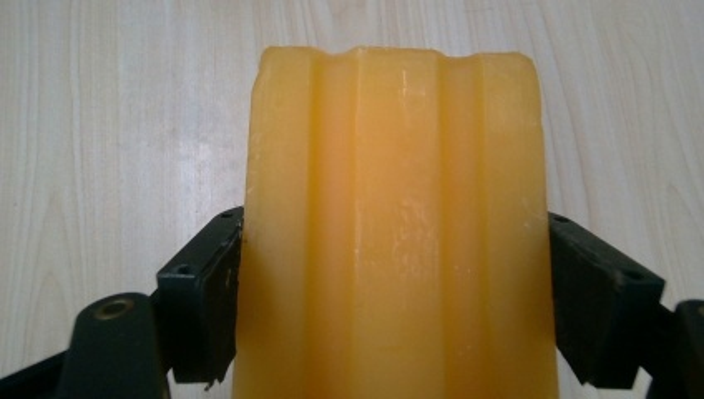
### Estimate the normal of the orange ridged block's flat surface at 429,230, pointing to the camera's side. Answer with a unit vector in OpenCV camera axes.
[0.06, -0.14, -0.99]

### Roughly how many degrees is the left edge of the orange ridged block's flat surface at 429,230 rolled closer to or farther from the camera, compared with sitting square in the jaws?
closer by 3 degrees

